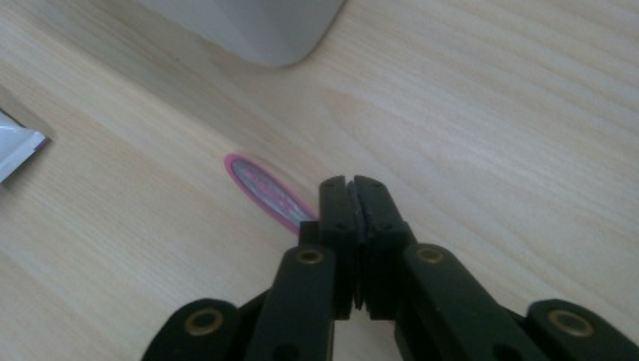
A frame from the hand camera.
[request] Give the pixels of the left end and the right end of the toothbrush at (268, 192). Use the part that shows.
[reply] (227, 156) and (307, 226)
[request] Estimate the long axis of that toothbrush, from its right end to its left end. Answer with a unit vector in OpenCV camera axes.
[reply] (-0.76, -0.65, 0.05)
